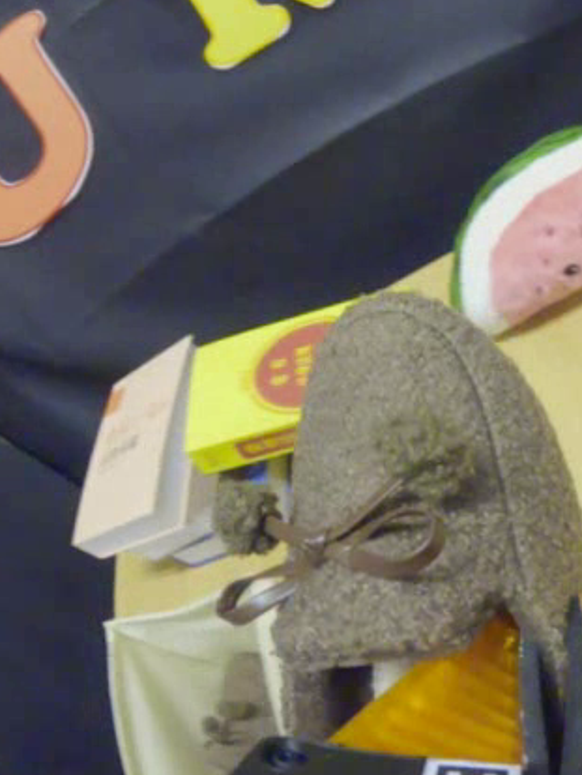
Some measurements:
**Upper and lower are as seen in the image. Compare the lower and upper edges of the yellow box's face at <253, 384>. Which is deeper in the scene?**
upper

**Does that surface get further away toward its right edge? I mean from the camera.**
no

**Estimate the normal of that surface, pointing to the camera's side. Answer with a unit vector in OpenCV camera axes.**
[-0.36, -0.65, -0.66]

